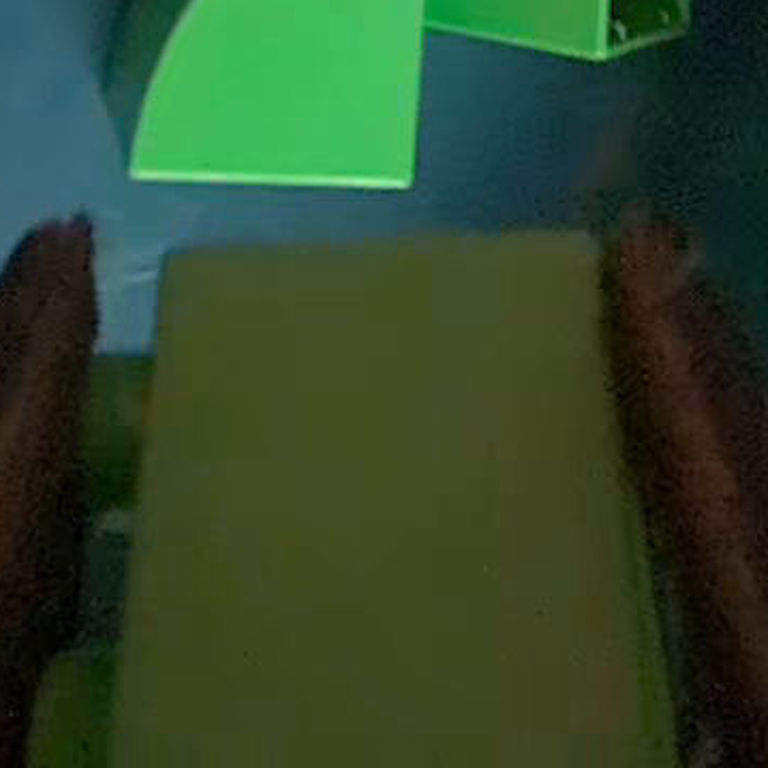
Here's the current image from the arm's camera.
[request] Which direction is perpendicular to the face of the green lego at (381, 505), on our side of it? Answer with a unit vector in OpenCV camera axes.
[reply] (-0.07, -0.45, -0.89)
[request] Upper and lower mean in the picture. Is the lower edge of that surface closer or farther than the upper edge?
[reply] closer
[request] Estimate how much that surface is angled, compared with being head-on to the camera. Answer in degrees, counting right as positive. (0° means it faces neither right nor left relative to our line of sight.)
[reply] -5
